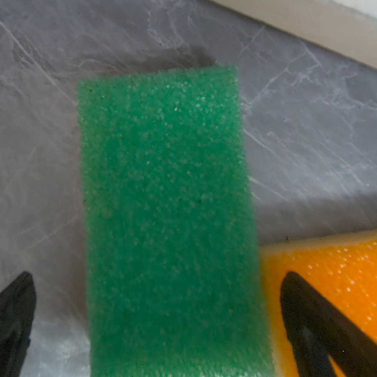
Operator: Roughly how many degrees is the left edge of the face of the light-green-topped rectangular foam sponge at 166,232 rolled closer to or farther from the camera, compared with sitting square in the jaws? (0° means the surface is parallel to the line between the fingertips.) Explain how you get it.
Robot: Normal (right, down, forward): [0.14, 0.05, -0.99]
Line between the fingertips: [0.99, -0.02, 0.12]
Result: 1° closer to the camera.
